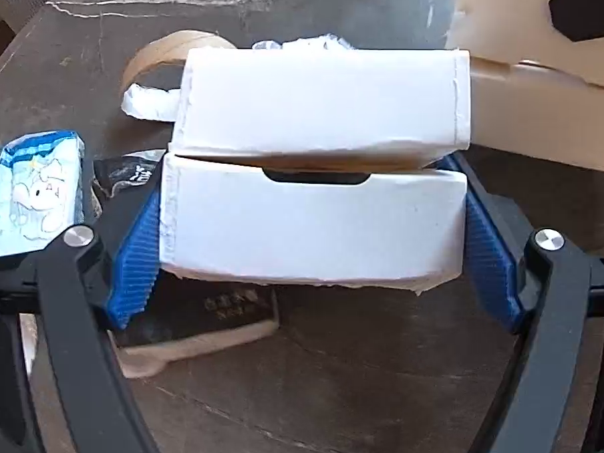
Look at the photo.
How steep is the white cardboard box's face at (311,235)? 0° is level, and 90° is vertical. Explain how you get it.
Normal (right, down, forward): (0.00, 0.09, -1.00)
Up: (-0.19, -0.30, -0.94)
Result: 25°.
